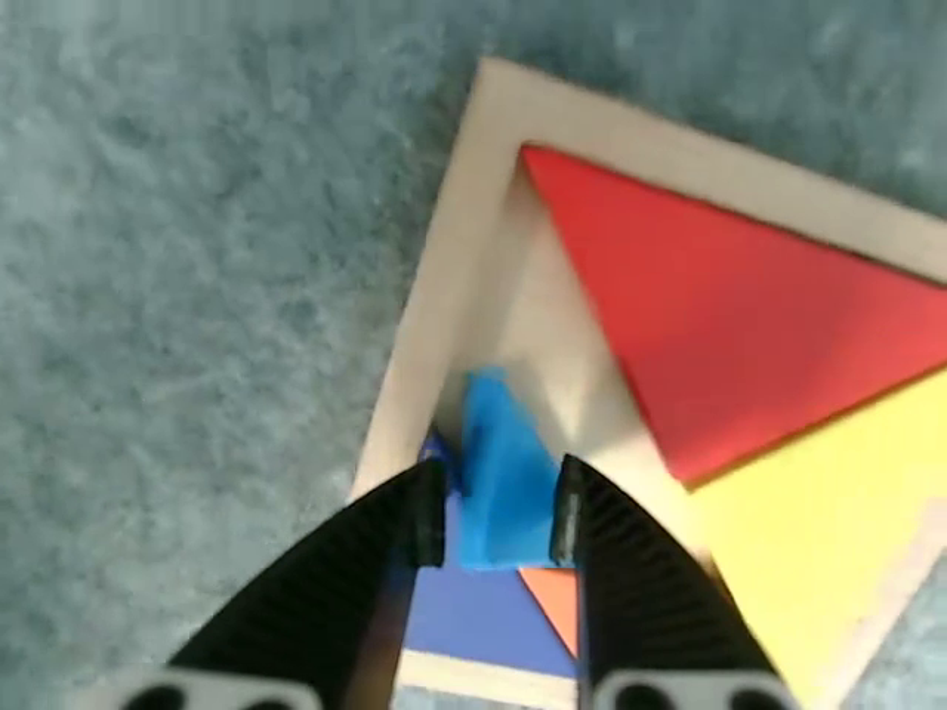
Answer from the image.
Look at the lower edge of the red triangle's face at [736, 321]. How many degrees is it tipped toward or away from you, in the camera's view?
20 deg away
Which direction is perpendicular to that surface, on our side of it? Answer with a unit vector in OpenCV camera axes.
x=0.04, y=0.35, z=-0.94
